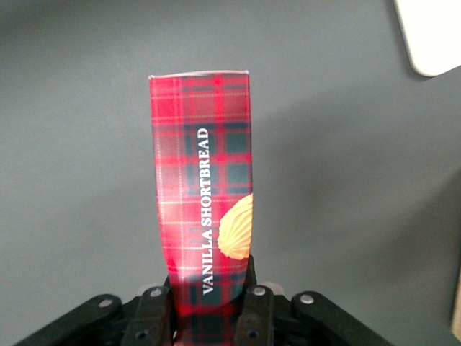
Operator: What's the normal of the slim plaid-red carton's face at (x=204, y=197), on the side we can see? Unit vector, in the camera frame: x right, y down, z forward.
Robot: x=-0.03, y=0.09, z=-1.00
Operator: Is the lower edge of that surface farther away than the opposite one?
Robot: Yes
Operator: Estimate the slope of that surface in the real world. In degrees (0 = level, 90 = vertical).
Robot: 9 deg
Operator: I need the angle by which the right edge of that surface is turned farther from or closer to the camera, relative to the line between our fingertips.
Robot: 1 deg closer to the camera
